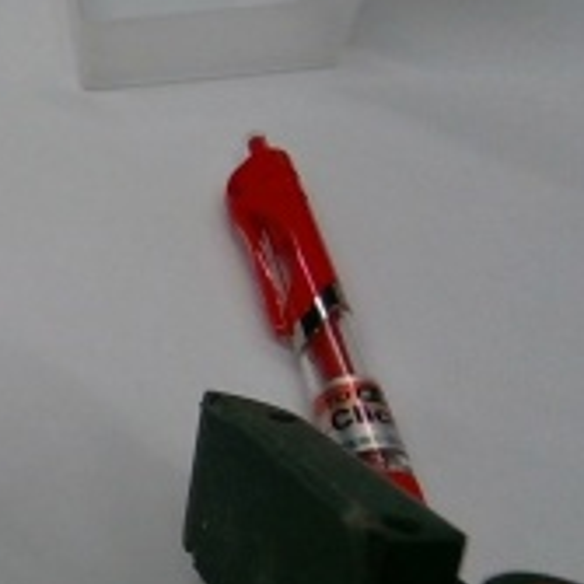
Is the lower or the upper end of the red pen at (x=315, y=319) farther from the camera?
Upper
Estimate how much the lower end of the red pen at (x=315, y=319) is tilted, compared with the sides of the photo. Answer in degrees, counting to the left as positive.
-23
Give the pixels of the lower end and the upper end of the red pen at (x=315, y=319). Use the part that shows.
(x=392, y=505) and (x=242, y=143)
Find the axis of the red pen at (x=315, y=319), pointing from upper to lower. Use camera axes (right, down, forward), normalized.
[0.28, 0.74, -0.61]
